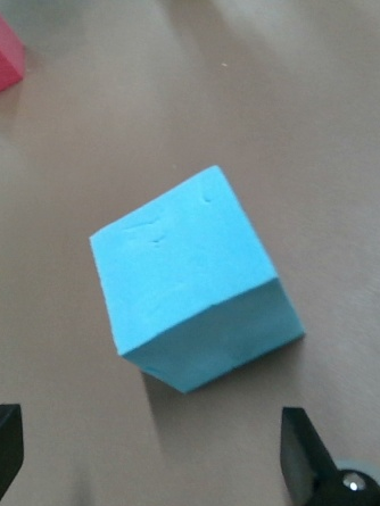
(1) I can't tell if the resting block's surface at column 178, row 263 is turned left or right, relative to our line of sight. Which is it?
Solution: Left.
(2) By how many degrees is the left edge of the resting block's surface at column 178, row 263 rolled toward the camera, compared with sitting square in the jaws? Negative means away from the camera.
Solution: -21
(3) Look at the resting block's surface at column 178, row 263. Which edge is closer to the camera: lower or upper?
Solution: Lower.
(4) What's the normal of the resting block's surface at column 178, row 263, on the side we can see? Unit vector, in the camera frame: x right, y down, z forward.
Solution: (-0.35, -0.47, -0.81)
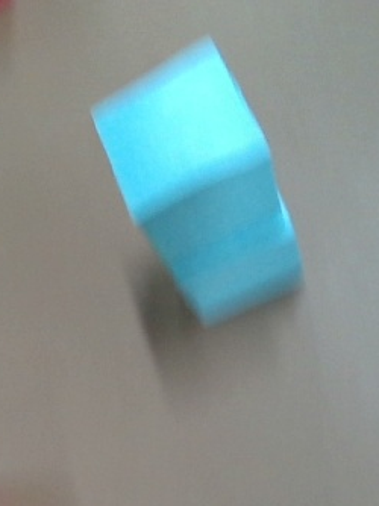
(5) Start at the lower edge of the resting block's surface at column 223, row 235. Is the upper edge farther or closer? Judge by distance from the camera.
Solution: Closer.
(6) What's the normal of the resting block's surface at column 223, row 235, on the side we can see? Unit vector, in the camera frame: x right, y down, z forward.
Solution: (0.31, 0.78, -0.54)
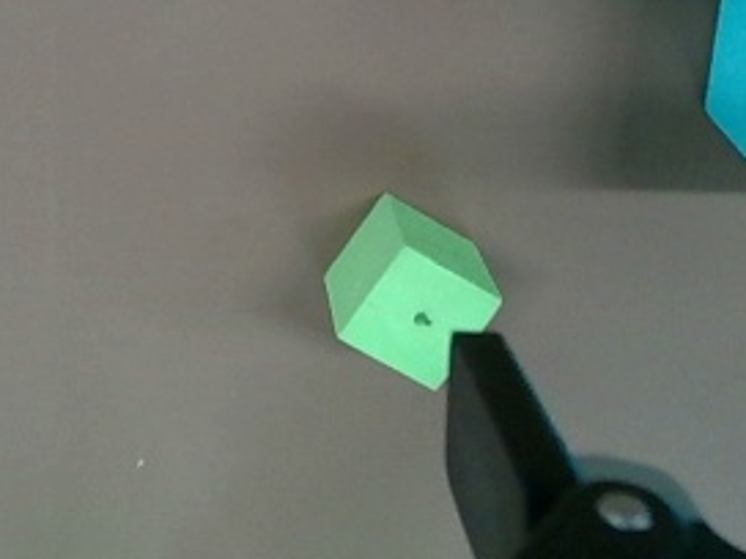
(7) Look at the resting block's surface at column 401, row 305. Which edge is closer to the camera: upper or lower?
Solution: Upper.
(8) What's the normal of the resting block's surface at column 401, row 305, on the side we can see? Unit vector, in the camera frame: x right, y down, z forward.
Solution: (0.10, 0.50, -0.86)
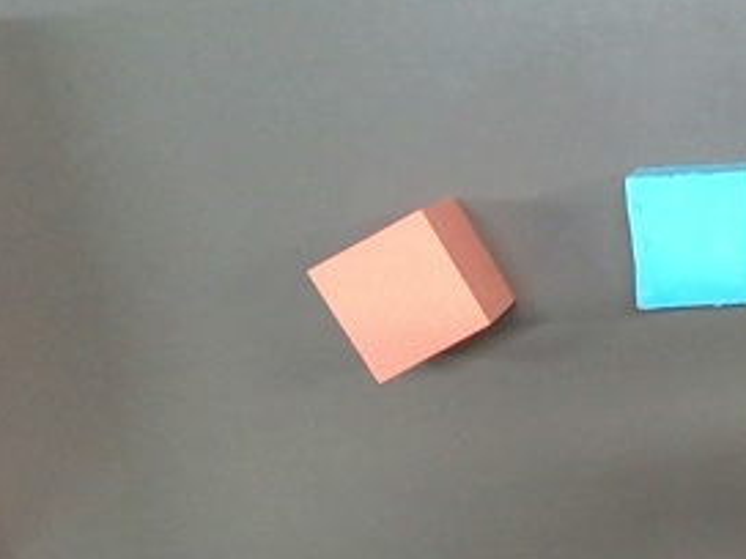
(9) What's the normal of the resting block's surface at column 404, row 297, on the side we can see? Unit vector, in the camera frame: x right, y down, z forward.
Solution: (-0.31, 0.14, -0.94)
